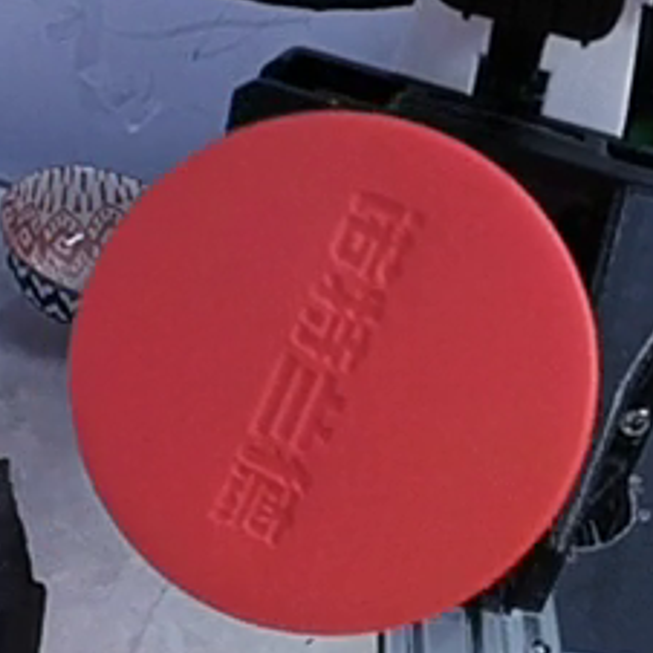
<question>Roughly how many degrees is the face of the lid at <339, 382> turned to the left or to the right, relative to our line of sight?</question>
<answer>10° left</answer>
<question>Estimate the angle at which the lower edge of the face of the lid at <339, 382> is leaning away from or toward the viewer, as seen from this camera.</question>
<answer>3° toward</answer>
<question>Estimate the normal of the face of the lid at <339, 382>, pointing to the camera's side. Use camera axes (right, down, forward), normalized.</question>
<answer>(-0.18, -0.10, -0.98)</answer>
